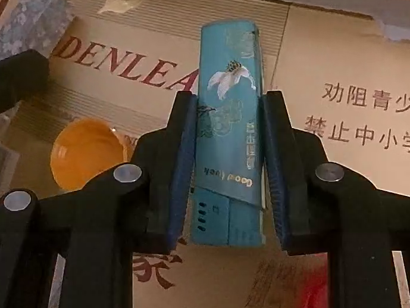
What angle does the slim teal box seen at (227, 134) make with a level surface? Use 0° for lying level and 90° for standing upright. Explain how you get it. Ends: upper (227, 20); lower (228, 246)
Axis, lower to upper (right, down, forward): x=0.02, y=-0.98, z=0.19
Up: x=-0.18, y=-0.16, z=-0.97
Result: 2°
